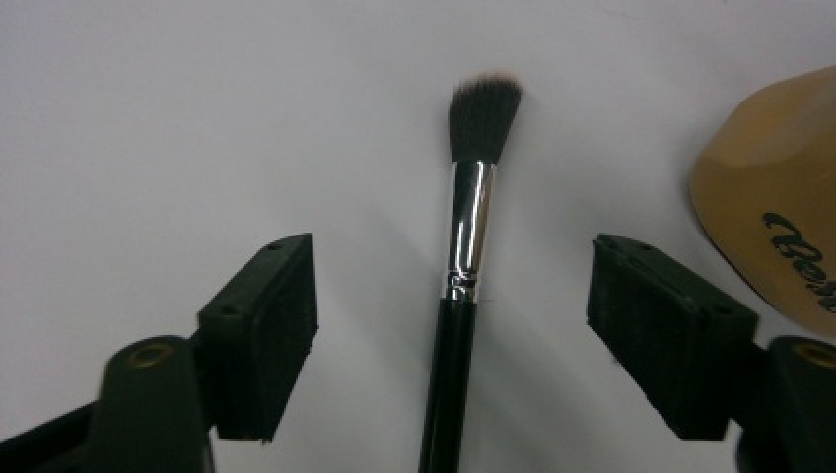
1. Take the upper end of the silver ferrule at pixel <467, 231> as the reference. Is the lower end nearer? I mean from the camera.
Yes.
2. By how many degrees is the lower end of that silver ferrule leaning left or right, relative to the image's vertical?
6° left.
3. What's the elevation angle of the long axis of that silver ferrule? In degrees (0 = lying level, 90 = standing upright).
2°.
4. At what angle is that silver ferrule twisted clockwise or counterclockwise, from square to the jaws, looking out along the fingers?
7° clockwise.
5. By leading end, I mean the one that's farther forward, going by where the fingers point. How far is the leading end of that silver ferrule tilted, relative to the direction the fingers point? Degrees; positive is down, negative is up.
-64
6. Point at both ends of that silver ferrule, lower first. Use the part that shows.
<460, 300> and <474, 161>
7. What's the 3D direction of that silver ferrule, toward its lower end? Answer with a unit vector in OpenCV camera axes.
(-0.12, 0.98, -0.14)
